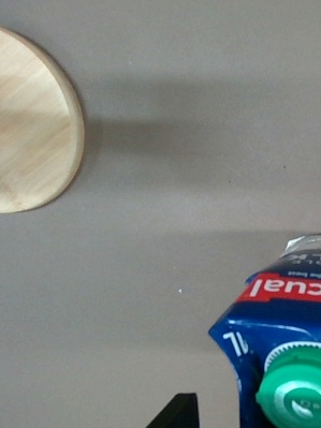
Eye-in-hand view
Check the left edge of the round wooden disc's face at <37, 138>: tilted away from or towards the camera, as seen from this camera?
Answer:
away from the camera
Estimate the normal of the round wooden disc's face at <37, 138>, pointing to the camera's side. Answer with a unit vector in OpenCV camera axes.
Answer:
x=-0.36, y=0.14, z=-0.92
